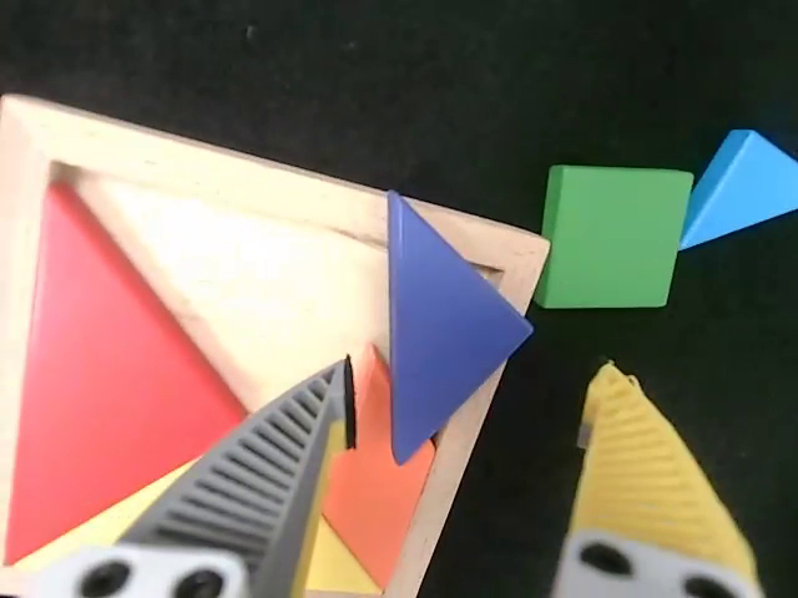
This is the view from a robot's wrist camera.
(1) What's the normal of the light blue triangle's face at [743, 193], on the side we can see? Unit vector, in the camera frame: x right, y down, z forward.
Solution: [0.21, 0.31, -0.93]
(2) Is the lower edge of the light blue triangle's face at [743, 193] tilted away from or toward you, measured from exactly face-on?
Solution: Away from me.
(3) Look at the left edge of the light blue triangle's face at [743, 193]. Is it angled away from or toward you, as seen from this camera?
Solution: Toward me.
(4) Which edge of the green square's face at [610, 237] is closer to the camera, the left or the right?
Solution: The left edge.
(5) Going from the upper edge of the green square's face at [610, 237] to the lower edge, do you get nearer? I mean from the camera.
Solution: No.
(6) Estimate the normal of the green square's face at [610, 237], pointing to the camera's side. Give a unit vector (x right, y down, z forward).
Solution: [0.20, 0.31, -0.93]
